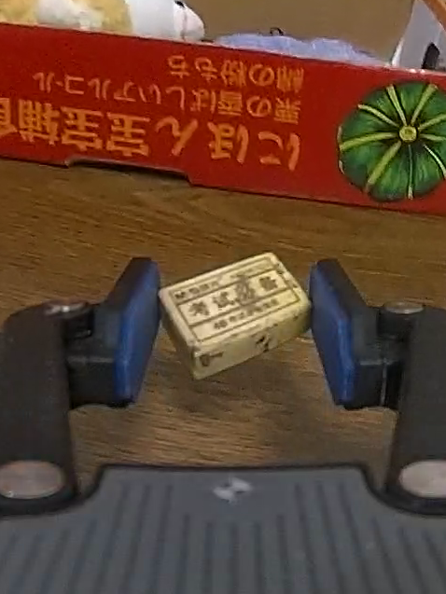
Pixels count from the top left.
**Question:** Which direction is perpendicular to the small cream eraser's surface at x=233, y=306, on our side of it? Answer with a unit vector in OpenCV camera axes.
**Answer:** (0.02, -0.66, -0.76)

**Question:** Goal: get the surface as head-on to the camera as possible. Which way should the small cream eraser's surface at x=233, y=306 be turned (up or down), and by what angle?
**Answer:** turn it down by 40°

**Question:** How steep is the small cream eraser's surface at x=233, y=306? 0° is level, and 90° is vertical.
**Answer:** 12°

